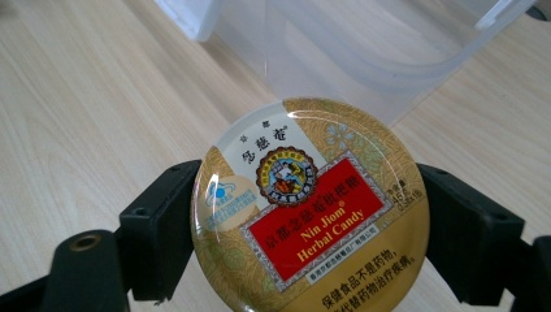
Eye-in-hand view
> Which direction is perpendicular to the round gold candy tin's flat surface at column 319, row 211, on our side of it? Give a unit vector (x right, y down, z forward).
x=0.00, y=-0.24, z=-0.97
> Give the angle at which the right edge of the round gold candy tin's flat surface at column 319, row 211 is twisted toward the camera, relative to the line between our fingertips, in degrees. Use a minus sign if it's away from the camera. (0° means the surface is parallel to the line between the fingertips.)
1
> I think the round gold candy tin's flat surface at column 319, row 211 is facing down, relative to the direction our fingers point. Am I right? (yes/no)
no
